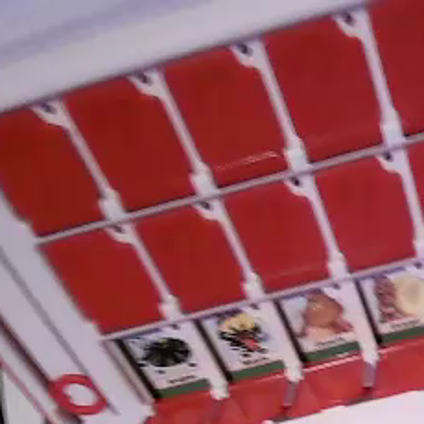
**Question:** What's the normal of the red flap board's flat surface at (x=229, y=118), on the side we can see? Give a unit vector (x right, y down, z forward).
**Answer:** [-0.23, 0.35, -0.91]

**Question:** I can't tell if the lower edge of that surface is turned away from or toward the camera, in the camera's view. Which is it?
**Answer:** away

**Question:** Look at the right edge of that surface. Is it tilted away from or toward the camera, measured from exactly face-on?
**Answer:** toward

